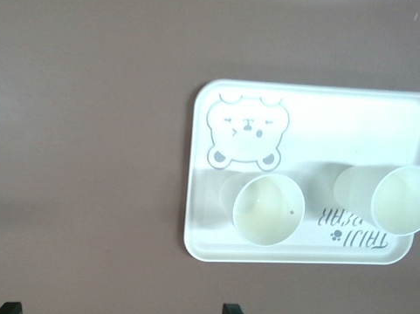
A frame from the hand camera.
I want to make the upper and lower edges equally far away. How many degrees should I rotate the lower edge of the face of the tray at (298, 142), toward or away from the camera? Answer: turn it 5° toward the camera
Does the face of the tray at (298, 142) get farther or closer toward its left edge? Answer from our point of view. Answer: closer
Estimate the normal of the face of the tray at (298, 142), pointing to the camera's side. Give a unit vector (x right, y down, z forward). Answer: (0.27, 0.10, -0.96)
